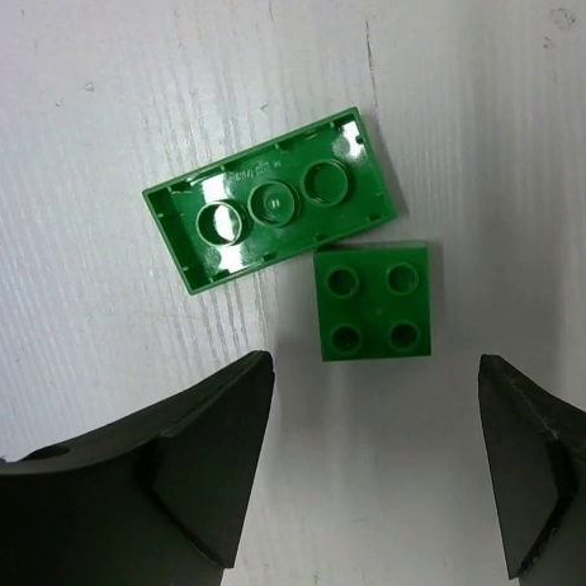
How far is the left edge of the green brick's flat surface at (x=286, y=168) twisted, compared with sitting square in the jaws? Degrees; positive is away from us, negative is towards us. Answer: -1
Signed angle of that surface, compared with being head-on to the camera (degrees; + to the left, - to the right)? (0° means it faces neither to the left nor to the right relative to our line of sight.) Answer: 11
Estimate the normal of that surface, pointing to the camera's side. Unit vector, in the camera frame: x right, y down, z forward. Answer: [-0.18, 0.18, -0.97]
